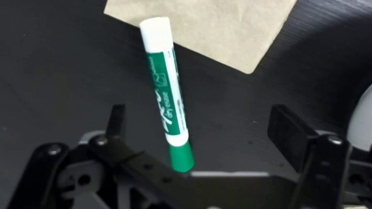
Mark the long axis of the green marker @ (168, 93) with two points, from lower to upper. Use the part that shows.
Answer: (184, 172) and (154, 17)
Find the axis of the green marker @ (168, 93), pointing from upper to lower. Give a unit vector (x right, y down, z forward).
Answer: [0.13, 0.84, 0.52]
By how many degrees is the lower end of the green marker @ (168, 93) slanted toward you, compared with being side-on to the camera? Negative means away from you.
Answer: -31
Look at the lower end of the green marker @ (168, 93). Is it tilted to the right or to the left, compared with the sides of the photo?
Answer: Right
